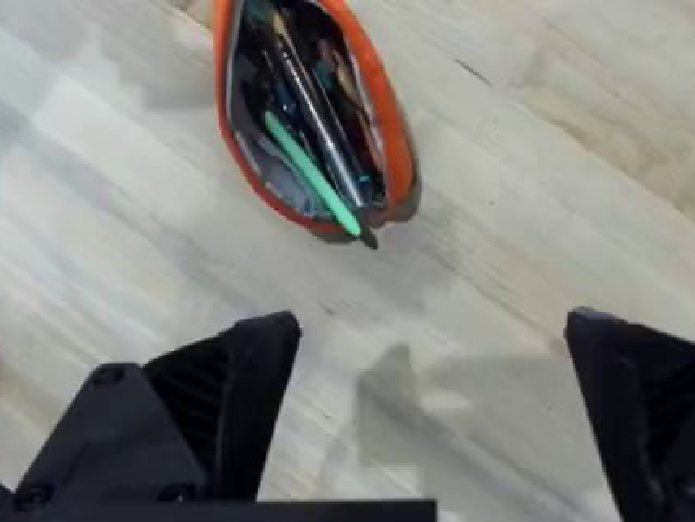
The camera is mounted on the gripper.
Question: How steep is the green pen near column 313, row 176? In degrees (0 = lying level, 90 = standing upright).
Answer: 11 degrees

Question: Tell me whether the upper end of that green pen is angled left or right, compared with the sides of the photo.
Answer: left

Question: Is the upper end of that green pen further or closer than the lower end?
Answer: further

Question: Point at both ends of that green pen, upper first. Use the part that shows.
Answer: column 264, row 113 and column 359, row 235

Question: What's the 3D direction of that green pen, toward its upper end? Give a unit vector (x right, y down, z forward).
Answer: [-0.55, -0.74, 0.37]

